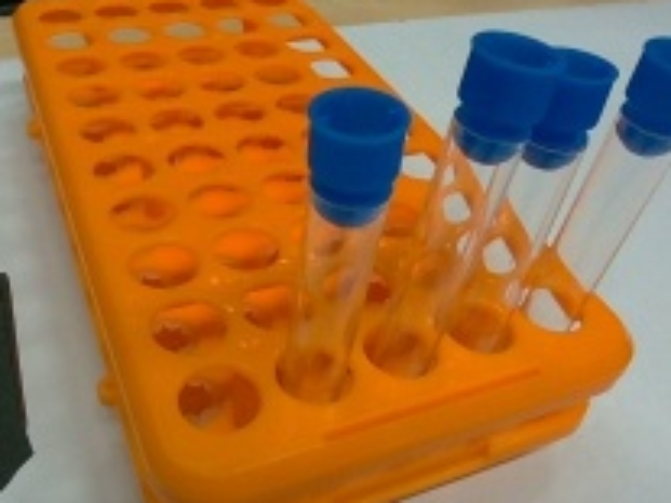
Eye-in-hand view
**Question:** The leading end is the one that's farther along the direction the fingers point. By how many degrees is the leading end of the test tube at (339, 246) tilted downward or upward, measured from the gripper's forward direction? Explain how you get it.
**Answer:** Ends: lower (308, 401); upper (371, 89)
Axis, upper to lower (right, down, forward): [-0.13, 0.67, 0.73]
Fingers: [-0.05, -0.27, 0.96]
Result: 58 degrees downward

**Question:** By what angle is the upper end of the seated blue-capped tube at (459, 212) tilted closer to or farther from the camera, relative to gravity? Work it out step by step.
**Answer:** Ends: upper (530, 38); lower (393, 374)
Axis, lower to upper (right, down, forward): [0.17, -0.69, -0.71]
Up: [0.13, -0.75, -0.65]
Result: 4 degrees closer to the camera

